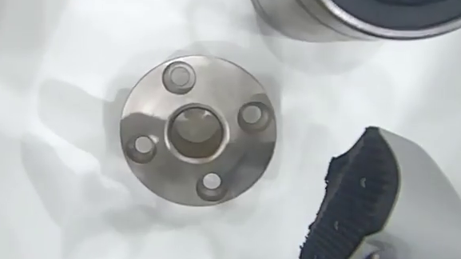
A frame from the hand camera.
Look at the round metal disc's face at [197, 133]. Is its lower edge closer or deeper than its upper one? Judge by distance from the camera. deeper
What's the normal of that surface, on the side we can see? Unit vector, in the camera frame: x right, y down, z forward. x=0.05, y=0.16, z=-0.99
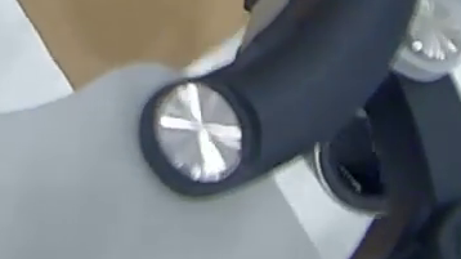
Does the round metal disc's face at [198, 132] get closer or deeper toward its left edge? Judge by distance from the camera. closer
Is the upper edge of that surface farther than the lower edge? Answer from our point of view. yep
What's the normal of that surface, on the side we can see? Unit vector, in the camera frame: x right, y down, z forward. x=0.37, y=-0.26, z=-0.89
